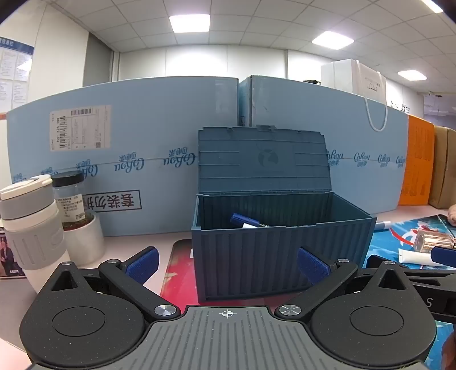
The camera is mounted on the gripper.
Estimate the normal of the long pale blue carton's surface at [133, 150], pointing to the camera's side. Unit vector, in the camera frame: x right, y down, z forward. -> x=0.23, y=0.26, z=-0.94
